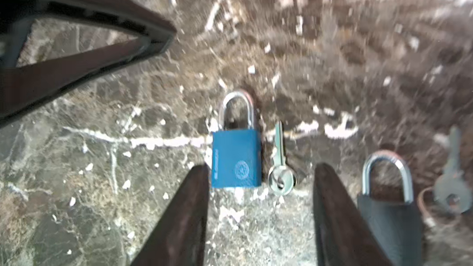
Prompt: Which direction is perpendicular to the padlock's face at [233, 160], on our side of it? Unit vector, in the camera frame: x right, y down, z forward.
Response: x=-0.49, y=-0.03, z=-0.87

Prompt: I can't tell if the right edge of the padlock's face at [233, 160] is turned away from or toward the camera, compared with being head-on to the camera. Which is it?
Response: Toward.

